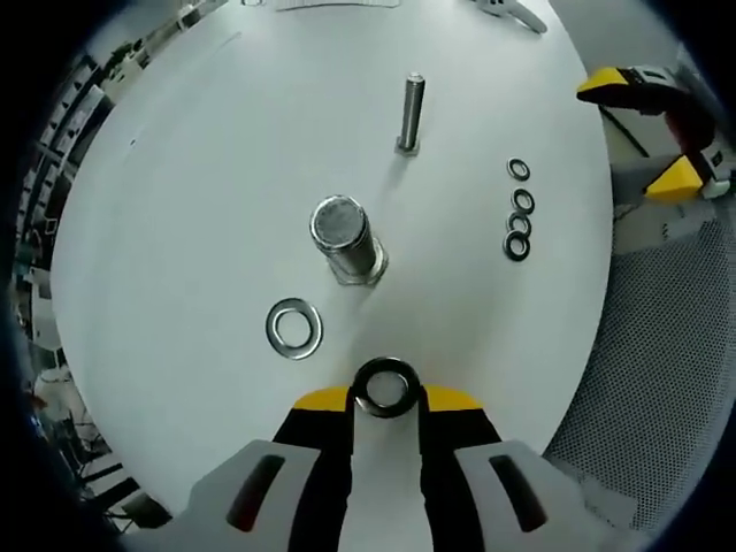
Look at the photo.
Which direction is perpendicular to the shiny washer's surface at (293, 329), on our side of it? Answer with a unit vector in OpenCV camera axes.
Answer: (-0.07, -0.12, -0.99)
